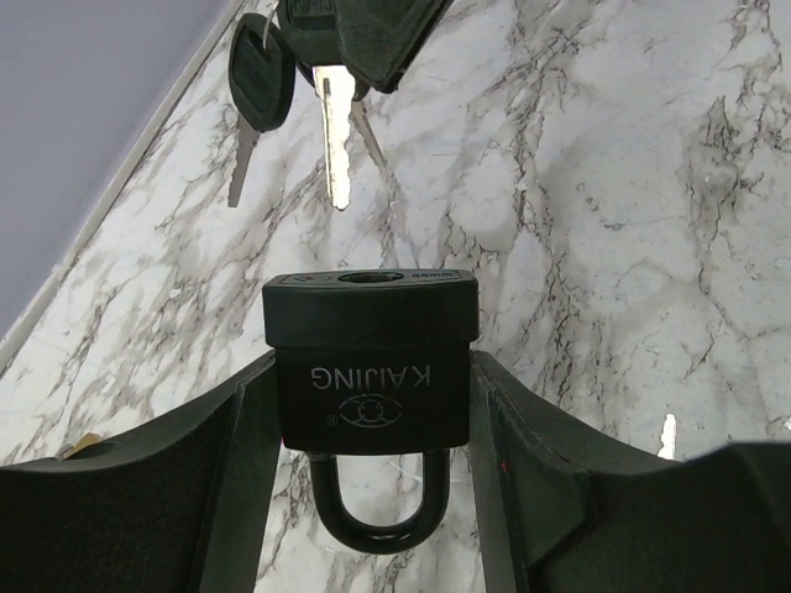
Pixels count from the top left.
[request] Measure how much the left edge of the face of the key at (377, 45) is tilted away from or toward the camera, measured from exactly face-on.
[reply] 4° away from the camera.
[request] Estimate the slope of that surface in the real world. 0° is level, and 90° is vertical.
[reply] 48°.
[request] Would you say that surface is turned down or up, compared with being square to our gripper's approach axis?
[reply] Up.
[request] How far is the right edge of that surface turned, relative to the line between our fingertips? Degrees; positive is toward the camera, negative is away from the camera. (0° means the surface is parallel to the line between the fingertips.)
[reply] 2
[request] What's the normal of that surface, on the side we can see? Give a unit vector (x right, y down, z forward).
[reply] (-0.03, 0.31, -0.95)
